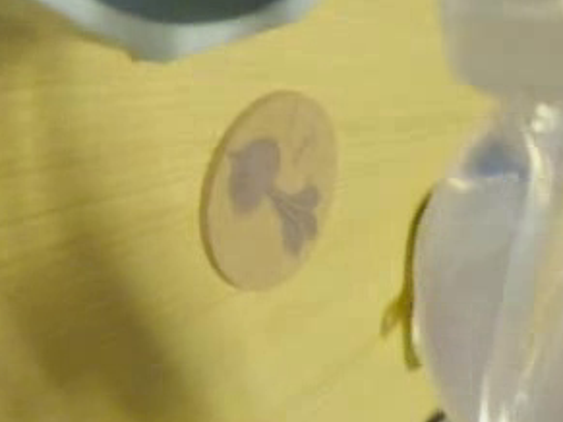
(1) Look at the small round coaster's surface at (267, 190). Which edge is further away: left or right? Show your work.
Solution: Normal (right, down, forward): (0.79, 0.26, -0.56)
Result: right
